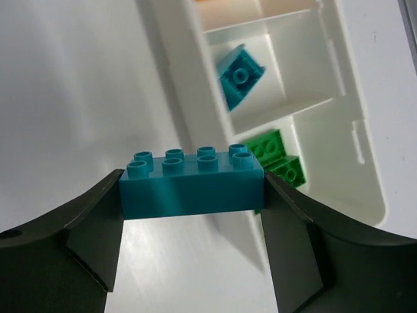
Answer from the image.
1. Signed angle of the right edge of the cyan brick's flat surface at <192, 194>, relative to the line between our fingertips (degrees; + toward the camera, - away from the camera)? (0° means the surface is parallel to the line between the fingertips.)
-1
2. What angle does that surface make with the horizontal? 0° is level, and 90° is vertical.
24°
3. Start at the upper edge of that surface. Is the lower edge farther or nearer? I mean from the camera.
farther
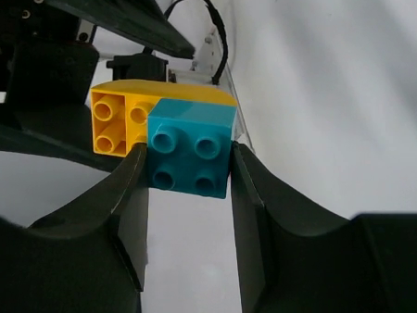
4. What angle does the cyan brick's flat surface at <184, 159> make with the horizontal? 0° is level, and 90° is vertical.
64°
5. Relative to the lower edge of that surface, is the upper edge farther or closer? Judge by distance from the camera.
closer
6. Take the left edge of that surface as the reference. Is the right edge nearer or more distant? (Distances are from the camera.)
nearer
